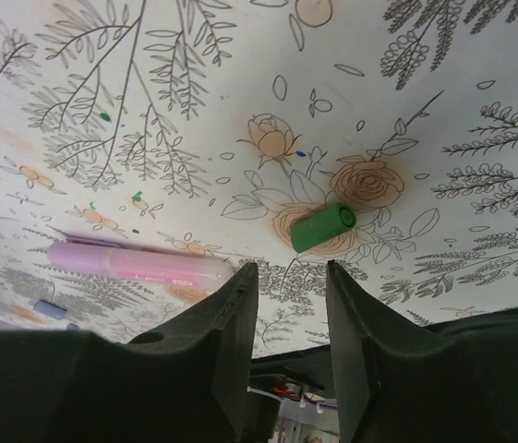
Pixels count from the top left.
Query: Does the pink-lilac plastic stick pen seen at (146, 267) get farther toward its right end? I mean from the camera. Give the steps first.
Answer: Ends: right (231, 278); left (46, 254)
Axis, left to right (right, down, forward): [0.97, 0.10, -0.24]
Result: no
